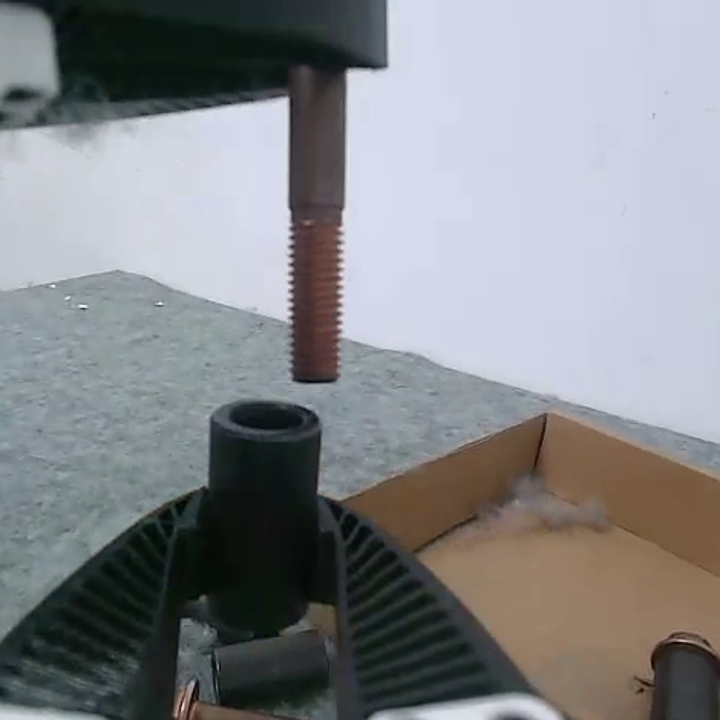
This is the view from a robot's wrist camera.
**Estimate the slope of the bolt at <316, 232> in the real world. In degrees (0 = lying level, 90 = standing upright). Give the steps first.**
Ends: upper <313, 67>; lower <318, 382>
Axis, lower to upper (right, down, forward): [-0.01, -0.99, -0.13]
Up: [0.08, -0.94, -0.33]
Result: 77 degrees

